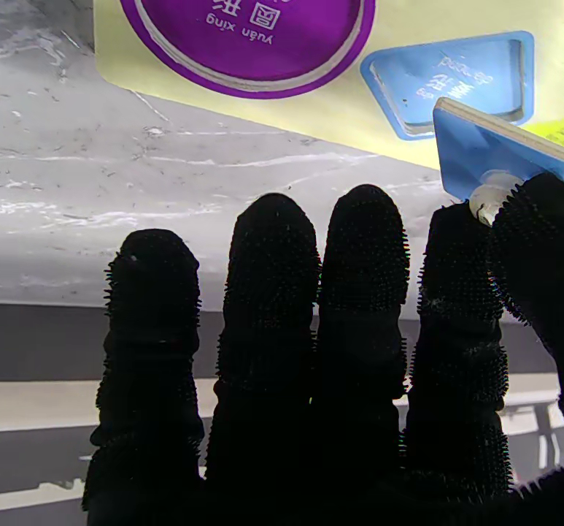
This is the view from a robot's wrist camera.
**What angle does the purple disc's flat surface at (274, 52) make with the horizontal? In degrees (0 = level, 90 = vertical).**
1 degree

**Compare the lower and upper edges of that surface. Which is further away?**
The lower edge

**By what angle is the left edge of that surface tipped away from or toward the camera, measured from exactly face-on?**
Away from the camera by 2 degrees

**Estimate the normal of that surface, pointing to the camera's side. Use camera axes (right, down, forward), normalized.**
[0.01, 0.95, -0.31]

